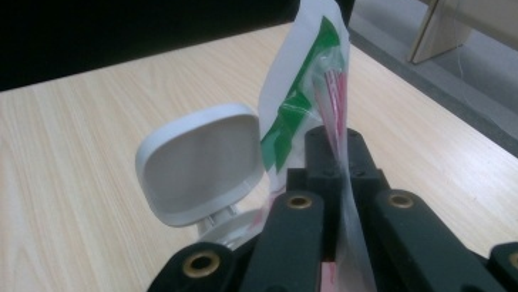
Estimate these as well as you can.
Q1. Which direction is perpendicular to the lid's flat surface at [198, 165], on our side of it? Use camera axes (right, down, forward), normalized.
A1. (0.56, 0.62, -0.55)

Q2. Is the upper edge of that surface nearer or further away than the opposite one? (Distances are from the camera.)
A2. nearer

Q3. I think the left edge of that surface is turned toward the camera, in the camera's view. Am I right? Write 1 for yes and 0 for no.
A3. 1

